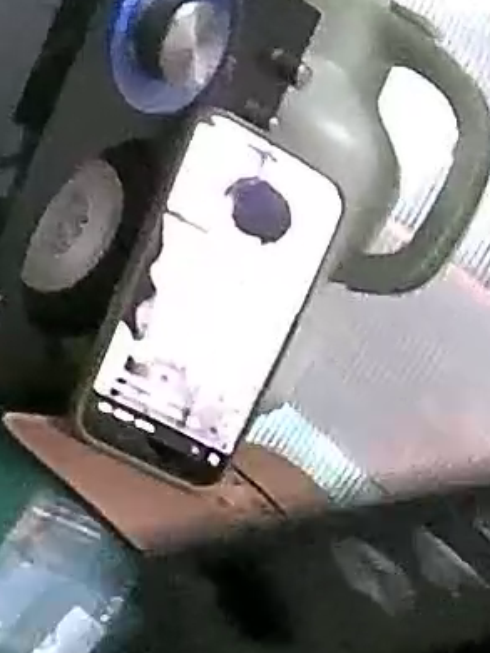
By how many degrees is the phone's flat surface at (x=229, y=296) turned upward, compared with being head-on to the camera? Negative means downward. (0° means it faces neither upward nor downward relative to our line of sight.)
-15
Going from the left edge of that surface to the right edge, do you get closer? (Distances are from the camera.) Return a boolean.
false
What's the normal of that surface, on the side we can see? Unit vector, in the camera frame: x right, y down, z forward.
[0.42, 0.25, -0.87]
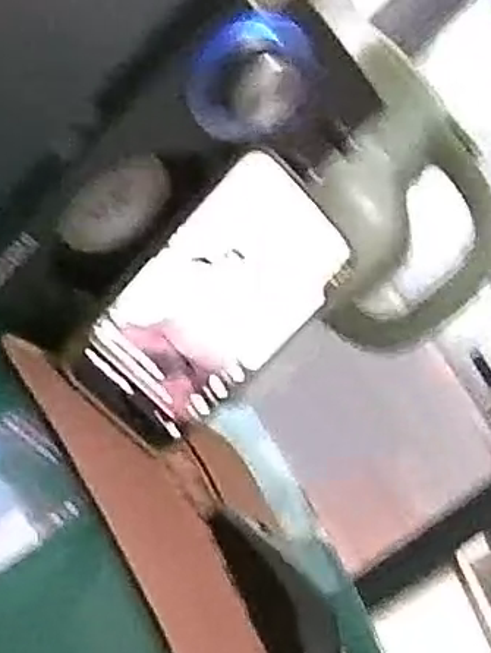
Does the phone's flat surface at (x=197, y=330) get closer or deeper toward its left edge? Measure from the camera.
closer
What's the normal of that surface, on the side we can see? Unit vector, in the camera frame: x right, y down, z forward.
[0.37, 0.37, -0.85]
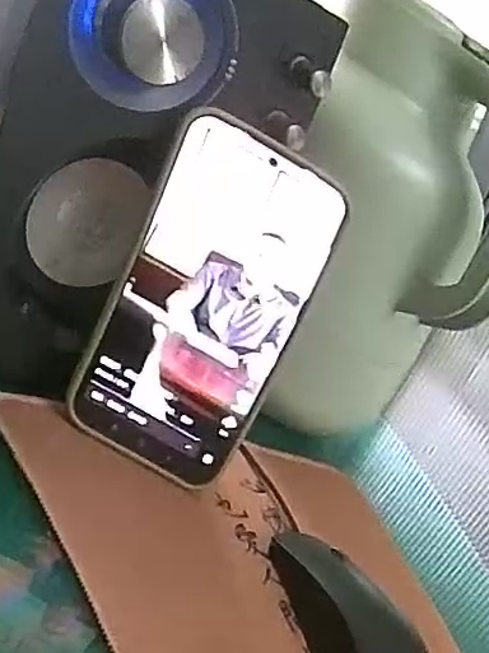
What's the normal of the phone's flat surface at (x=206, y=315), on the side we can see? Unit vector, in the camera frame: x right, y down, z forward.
[0.16, 0.23, -0.96]
